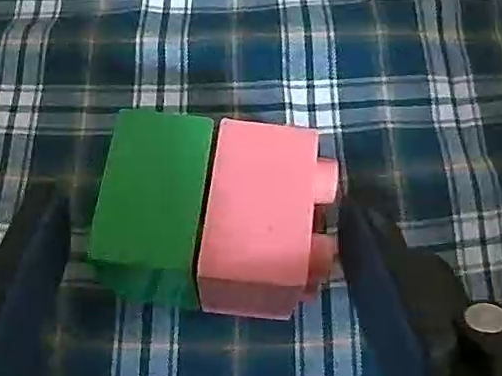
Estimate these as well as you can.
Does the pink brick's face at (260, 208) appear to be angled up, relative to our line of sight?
Yep.

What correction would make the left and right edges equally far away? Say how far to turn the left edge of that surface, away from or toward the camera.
Turn it 6 deg away from the camera.

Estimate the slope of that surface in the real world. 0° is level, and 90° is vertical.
3 deg.

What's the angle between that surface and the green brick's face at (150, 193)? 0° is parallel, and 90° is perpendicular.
2 deg.

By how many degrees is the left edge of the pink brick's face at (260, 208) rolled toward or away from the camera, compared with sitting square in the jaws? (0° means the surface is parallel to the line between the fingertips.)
0 deg.

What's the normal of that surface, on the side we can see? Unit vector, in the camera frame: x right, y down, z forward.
x=0.08, y=-0.36, z=-0.93

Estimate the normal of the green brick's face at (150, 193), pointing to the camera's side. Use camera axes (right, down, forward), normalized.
x=0.04, y=-0.37, z=-0.93

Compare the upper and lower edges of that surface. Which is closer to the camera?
The lower edge.

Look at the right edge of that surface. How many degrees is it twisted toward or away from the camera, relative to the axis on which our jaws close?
2 deg toward the camera.

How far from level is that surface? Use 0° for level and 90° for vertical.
1 deg.

